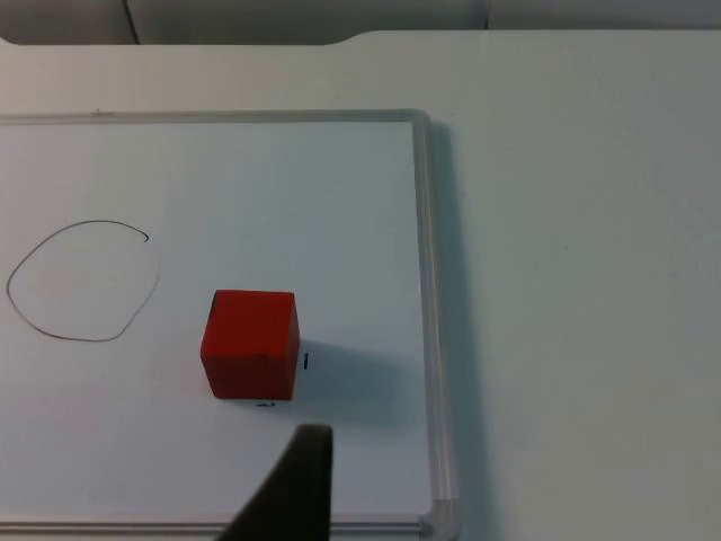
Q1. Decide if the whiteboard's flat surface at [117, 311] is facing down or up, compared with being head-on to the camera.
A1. Up.

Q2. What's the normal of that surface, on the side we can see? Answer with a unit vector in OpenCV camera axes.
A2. (-0.02, -0.67, -0.74)

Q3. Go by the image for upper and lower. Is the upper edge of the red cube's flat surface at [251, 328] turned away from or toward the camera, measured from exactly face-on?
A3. Away from the camera.

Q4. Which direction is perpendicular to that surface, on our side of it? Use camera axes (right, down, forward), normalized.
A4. (-0.02, -0.66, -0.75)

